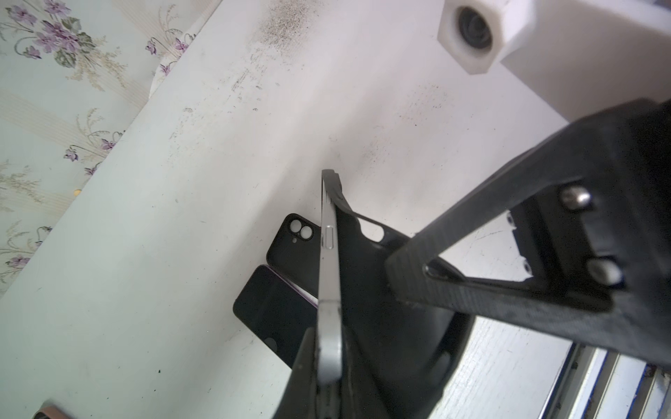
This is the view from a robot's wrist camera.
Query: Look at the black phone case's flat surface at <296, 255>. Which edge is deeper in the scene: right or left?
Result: Left
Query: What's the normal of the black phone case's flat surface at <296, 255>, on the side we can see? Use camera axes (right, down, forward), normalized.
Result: x=-0.16, y=-0.26, z=-0.95
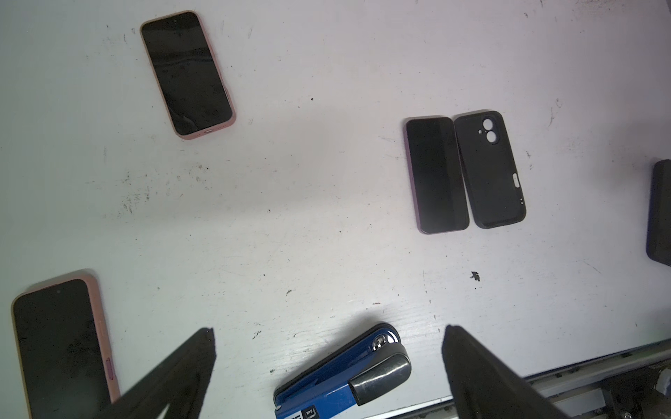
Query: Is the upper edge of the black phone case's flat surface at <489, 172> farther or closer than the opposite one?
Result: Farther
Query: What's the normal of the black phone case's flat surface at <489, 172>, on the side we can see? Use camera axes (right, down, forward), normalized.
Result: x=0.14, y=-0.13, z=-0.98
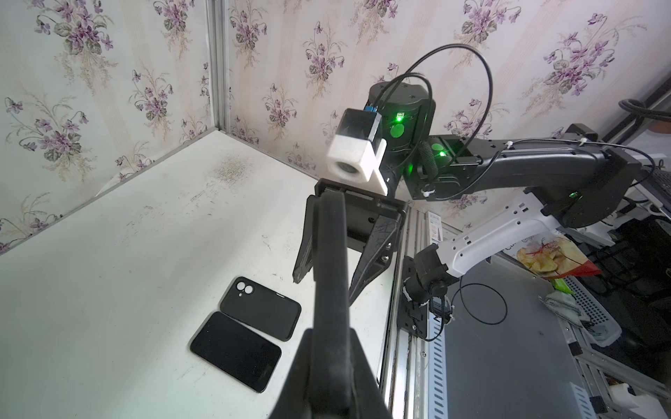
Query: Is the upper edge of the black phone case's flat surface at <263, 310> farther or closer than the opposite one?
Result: Farther
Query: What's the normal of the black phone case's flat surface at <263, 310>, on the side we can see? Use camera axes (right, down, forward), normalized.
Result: x=0.29, y=-0.67, z=-0.69
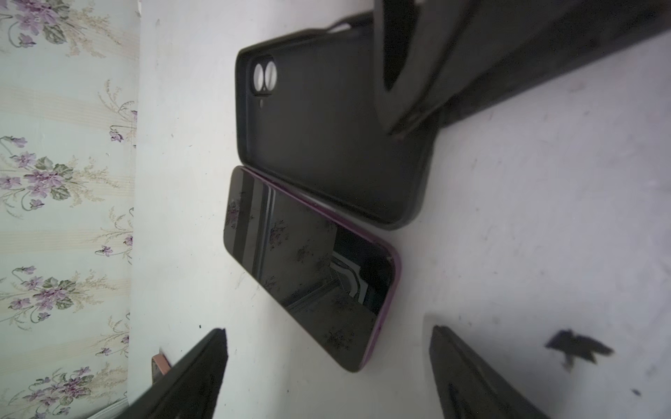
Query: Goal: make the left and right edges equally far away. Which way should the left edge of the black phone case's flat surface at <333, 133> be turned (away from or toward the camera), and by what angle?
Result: Turn it 40 deg toward the camera
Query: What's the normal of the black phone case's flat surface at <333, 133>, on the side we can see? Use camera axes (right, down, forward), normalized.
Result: x=-0.63, y=0.06, z=-0.78
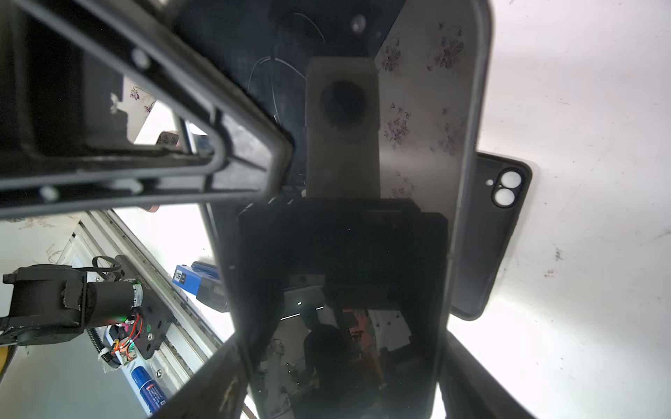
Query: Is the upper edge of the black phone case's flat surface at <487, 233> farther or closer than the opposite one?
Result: Farther
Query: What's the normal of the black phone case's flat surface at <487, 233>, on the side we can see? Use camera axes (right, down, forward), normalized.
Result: x=-0.40, y=-0.24, z=-0.89
